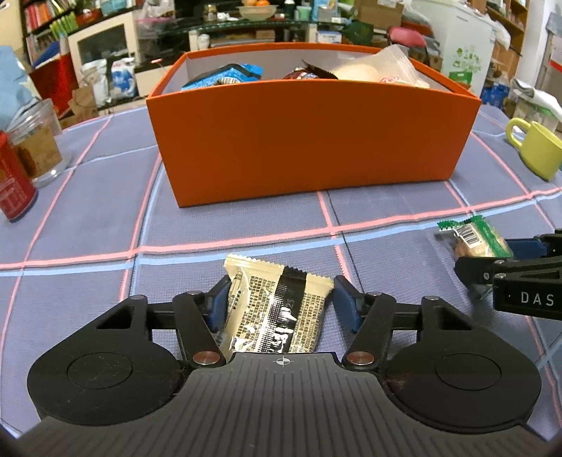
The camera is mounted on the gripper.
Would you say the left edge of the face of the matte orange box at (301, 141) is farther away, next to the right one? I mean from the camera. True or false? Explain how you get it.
Normal (right, down, forward): x=0.17, y=0.76, z=-0.63
Result: False.

